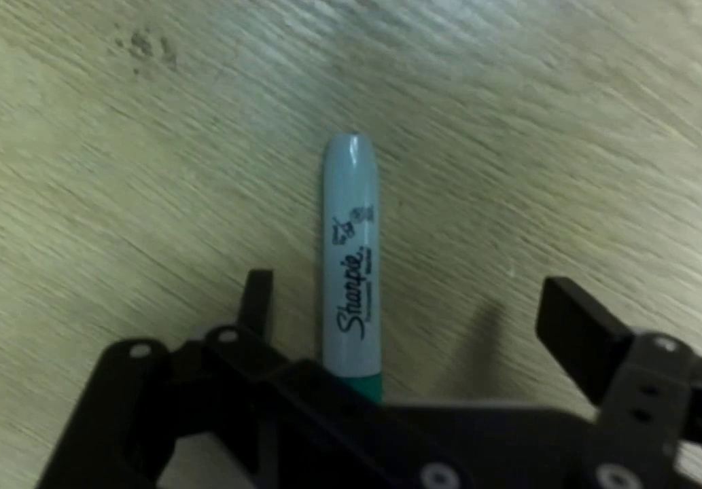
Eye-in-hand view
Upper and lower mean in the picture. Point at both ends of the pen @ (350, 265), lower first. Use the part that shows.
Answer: (351, 401) and (350, 132)
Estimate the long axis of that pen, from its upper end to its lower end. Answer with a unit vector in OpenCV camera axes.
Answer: x=0.00, y=0.99, z=0.14
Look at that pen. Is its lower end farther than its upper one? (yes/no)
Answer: yes
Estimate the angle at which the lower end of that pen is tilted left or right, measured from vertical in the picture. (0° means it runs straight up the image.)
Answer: 0 degrees
